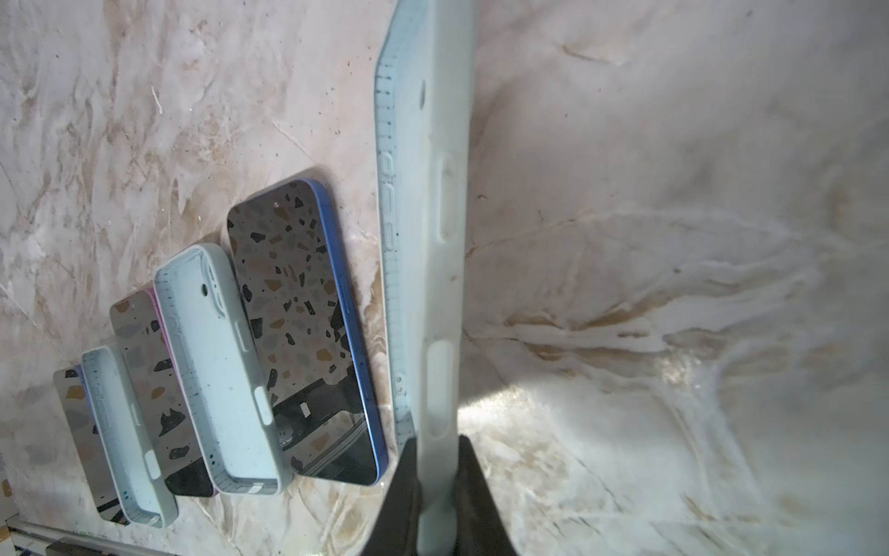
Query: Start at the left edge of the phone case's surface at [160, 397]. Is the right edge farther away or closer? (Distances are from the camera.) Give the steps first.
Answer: Normal (right, down, forward): [-0.36, 0.19, -0.91]
Result: closer
